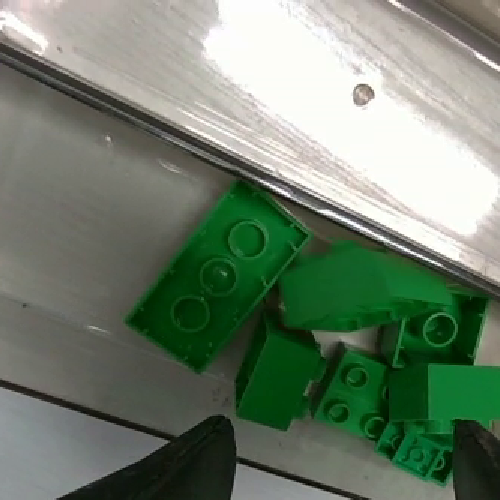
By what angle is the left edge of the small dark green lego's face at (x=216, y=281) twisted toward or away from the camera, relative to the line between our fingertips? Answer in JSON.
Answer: {"direction": "toward", "degrees": 11}
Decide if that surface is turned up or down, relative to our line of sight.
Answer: Down.
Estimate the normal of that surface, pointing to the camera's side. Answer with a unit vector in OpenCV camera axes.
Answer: x=-0.01, y=0.11, z=-0.99
